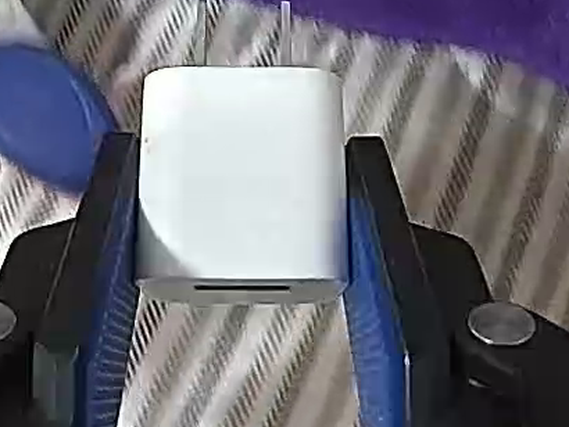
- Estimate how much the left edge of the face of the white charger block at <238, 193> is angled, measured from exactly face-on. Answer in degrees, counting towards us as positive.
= -4
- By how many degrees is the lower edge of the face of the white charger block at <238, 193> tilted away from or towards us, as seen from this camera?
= towards by 12°
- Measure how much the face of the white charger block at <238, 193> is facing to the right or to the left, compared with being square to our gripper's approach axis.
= left by 5°
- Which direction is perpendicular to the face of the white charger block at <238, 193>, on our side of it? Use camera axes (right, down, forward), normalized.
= (-0.01, -0.18, -0.98)
